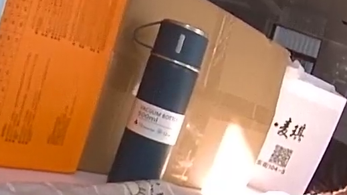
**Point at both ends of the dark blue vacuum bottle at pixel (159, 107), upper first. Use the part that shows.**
(186, 24) and (129, 190)

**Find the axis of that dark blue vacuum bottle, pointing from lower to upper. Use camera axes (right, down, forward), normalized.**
x=0.33, y=-0.94, z=-0.06

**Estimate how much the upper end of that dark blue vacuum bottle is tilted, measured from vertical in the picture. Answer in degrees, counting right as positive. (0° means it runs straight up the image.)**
19

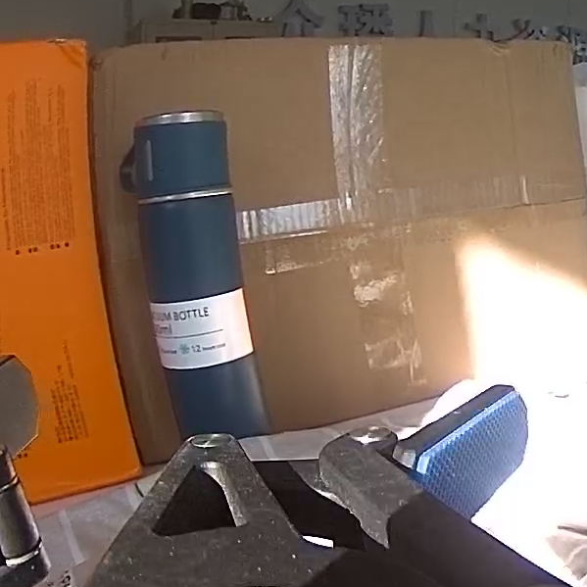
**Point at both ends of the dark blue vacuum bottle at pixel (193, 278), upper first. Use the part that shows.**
(173, 112) and (230, 441)

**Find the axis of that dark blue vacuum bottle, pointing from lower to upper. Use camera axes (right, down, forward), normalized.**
x=-0.18, y=-0.98, z=-0.13

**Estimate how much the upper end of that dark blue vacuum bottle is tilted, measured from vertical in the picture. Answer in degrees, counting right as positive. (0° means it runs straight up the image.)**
-10

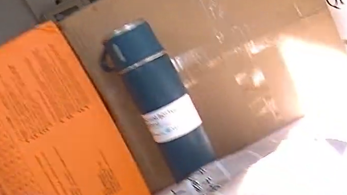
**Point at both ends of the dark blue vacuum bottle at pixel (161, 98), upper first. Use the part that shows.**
(117, 28) and (200, 171)

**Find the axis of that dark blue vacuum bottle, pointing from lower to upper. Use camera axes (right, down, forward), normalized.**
x=-0.48, y=-0.87, z=-0.10

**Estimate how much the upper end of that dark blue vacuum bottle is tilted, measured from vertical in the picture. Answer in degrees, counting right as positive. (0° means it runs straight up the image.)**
-30

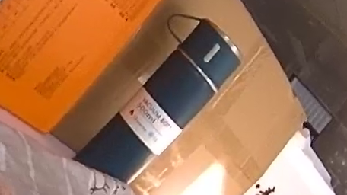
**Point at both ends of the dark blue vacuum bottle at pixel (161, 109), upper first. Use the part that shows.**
(225, 36) and (92, 179)

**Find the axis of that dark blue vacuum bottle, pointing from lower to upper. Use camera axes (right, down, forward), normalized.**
x=0.71, y=-0.70, z=-0.03

